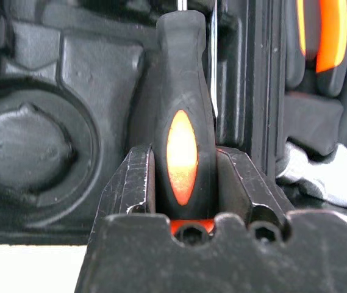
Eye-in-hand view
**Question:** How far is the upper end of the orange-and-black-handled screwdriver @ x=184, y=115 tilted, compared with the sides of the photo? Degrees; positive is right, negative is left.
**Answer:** -1

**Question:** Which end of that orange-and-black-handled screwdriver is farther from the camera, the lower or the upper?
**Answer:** The upper end.

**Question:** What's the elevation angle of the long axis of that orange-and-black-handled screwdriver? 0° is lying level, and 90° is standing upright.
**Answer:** 11 degrees.

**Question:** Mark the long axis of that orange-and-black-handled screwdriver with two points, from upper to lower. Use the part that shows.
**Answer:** x=183, y=0 and x=186, y=218

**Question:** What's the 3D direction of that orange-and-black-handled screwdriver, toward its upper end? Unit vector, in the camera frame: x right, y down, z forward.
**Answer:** (-0.01, -0.99, 0.17)

